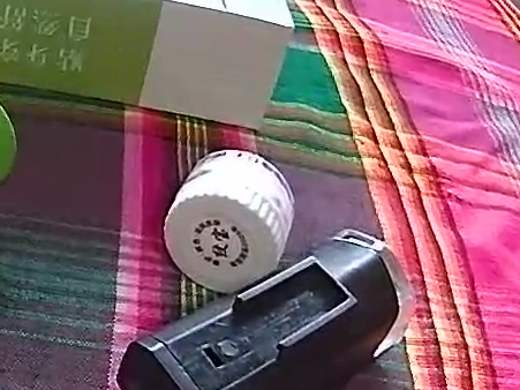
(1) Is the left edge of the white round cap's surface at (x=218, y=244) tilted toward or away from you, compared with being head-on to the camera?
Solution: Away from me
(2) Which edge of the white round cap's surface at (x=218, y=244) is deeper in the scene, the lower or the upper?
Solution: The lower edge
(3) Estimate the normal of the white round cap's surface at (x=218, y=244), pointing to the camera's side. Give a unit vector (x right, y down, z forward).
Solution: [-0.21, 0.50, -0.84]
